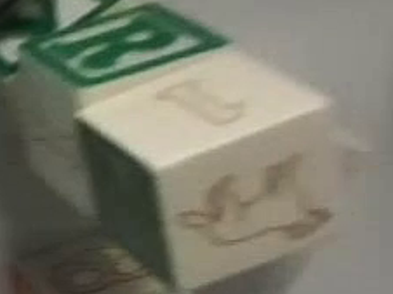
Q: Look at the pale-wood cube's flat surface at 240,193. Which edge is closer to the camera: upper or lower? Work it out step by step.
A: Normal (right, down, forward): (0.49, 0.40, -0.77)
Result: upper
